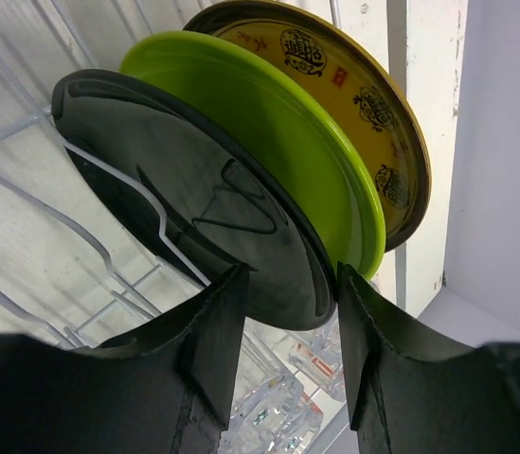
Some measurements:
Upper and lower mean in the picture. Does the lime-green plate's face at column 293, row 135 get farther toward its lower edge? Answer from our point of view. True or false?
true

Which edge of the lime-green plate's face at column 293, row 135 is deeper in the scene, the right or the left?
left

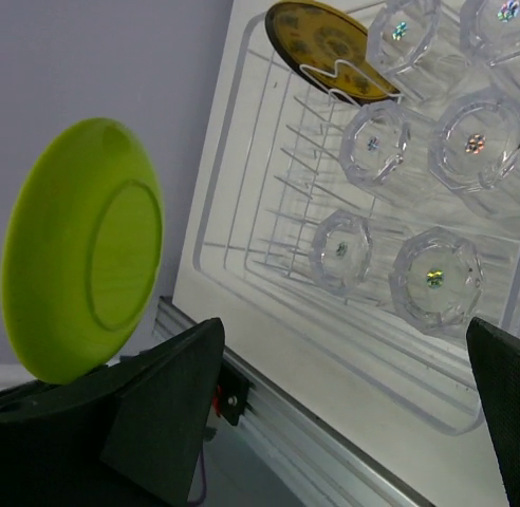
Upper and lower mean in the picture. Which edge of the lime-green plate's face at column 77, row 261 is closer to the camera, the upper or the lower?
upper

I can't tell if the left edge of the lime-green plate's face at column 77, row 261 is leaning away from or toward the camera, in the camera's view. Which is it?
toward

